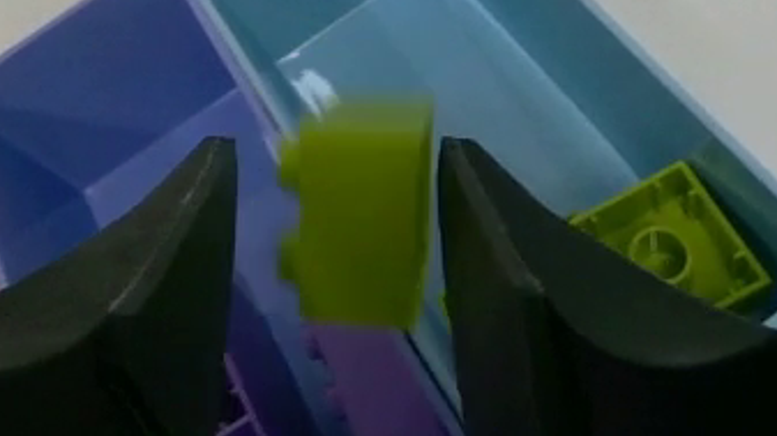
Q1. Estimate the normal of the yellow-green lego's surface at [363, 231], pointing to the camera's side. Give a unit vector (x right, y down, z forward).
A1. x=-0.11, y=0.26, z=-0.96

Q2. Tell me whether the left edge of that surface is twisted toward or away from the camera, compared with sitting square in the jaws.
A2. away

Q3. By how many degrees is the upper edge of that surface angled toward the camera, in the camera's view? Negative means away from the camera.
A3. 16

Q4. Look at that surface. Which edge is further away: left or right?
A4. left

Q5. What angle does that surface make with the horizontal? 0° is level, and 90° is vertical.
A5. 37°

